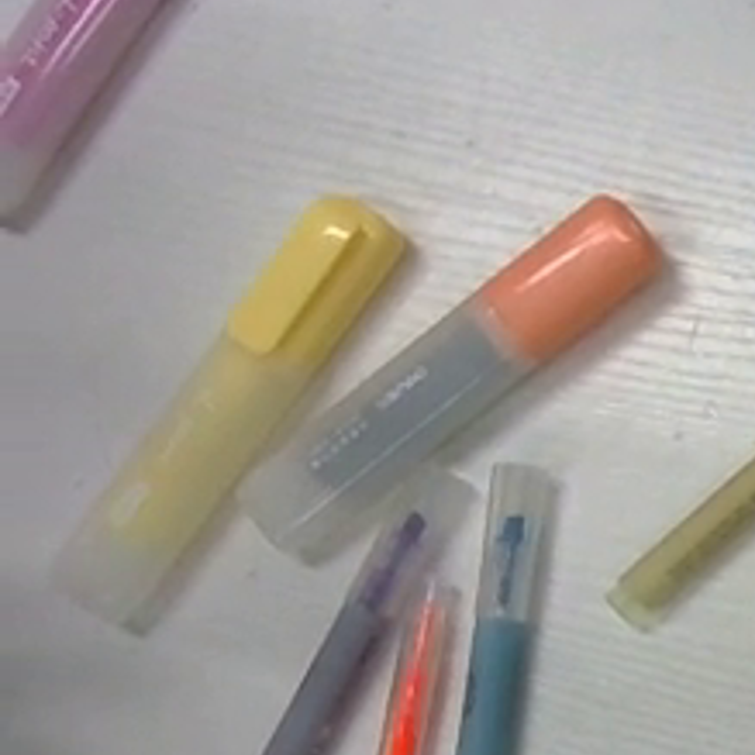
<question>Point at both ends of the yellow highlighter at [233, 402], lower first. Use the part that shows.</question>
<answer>[81, 608] and [374, 212]</answer>
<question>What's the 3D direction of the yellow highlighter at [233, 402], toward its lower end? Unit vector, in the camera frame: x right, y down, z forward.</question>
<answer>x=-0.55, y=0.83, z=0.10</answer>
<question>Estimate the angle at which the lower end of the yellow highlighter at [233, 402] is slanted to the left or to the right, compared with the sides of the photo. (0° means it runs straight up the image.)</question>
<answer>37° left</answer>
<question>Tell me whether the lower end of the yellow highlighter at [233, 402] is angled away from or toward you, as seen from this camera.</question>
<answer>away</answer>
